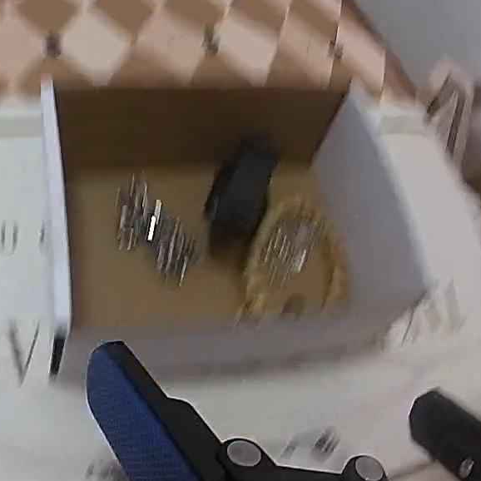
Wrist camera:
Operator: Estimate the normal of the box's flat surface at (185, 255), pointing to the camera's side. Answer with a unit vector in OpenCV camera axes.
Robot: (0.32, -0.46, -0.83)
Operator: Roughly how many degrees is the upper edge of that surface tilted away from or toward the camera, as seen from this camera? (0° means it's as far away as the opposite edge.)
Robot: 27° away.
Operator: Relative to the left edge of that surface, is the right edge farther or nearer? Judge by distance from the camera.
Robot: Farther.
